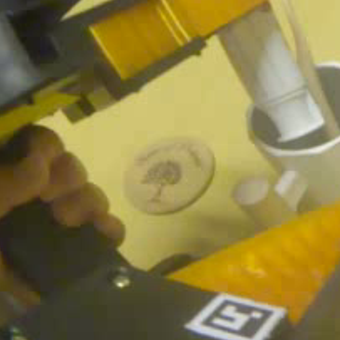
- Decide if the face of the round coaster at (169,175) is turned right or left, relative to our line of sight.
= Left.
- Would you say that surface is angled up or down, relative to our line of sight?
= Up.
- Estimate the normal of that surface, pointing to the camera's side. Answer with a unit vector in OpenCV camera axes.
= x=-0.51, y=-0.58, z=-0.64
